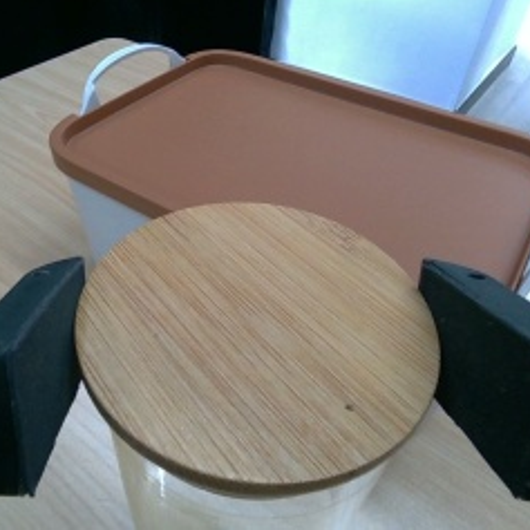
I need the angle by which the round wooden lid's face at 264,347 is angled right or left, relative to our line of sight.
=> 7° right
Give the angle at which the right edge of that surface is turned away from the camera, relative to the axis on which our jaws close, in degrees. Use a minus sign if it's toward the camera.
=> 0
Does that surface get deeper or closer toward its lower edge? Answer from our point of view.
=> closer
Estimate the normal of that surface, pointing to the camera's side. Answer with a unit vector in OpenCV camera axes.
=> (0.09, -0.73, -0.68)
